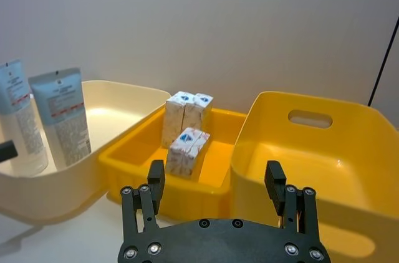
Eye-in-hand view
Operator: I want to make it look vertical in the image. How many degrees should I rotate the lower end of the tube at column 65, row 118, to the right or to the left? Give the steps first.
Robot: Ends: lower column 75, row 166; upper column 54, row 69
Result: turn it 12° left
